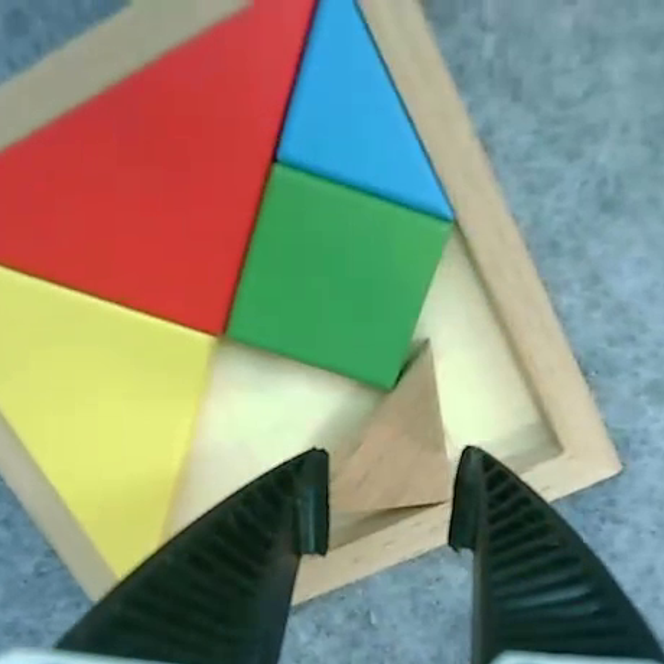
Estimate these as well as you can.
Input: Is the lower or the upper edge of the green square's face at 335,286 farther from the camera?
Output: Lower.
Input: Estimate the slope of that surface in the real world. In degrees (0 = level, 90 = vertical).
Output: 1 deg.
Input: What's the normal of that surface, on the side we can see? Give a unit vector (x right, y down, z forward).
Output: x=-0.09, y=0.27, z=-0.96
